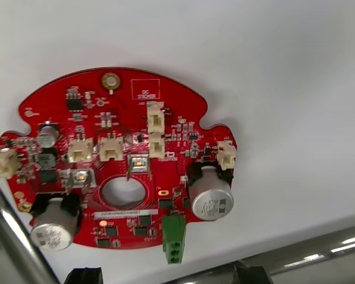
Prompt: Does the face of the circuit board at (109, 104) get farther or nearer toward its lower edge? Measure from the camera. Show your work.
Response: Normal (right, down, forward): (0.12, 0.54, -0.83)
Result: Farther.

